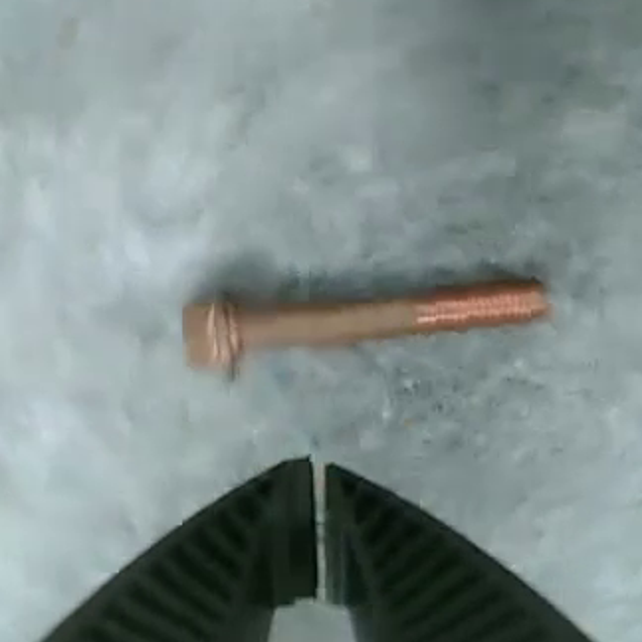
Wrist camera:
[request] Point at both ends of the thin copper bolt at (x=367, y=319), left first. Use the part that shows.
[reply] (x=185, y=341) and (x=548, y=297)
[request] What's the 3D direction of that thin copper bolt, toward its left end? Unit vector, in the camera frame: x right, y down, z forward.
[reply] x=-0.99, y=0.12, z=0.08
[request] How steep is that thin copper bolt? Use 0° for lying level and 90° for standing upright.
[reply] 0 degrees
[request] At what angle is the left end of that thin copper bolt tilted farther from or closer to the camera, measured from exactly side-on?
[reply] 2 degrees farther
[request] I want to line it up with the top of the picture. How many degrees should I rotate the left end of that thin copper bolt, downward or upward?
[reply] turn it 7 degrees up
